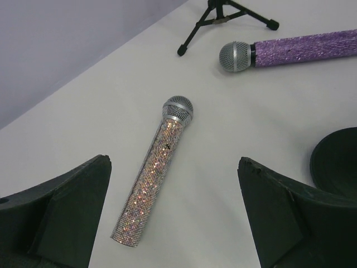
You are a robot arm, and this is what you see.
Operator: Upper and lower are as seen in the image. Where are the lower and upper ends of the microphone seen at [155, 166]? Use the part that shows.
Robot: [123, 244] and [183, 96]
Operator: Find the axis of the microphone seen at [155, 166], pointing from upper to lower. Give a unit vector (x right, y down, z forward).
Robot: x=-0.35, y=0.88, z=-0.32
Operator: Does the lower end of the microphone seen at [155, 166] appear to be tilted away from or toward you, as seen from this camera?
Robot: toward me
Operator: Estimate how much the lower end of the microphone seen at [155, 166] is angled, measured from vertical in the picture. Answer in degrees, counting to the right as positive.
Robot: -22
